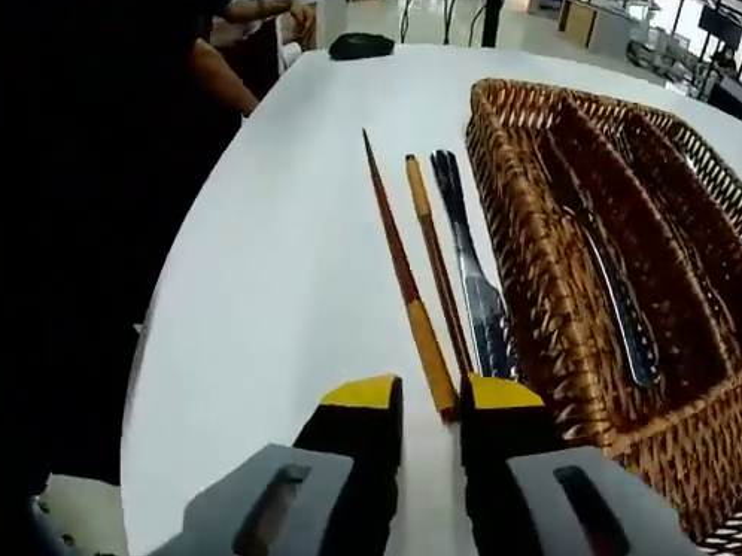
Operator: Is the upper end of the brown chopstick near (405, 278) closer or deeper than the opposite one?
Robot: deeper
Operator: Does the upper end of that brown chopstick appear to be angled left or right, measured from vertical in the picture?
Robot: left
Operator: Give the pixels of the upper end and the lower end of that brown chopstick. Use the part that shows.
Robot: (363, 132) and (453, 421)
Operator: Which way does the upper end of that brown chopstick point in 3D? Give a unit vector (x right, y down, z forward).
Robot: (-0.18, -0.80, 0.57)
